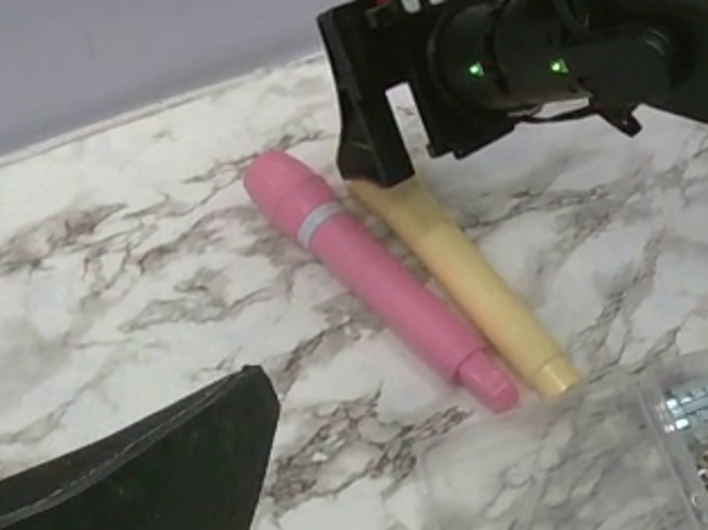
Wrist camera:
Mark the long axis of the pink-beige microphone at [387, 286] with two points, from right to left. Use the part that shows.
[513, 406] and [254, 160]
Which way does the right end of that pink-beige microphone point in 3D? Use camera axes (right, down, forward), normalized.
(0.65, 0.64, -0.41)
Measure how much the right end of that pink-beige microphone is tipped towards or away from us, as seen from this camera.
23 deg towards us.
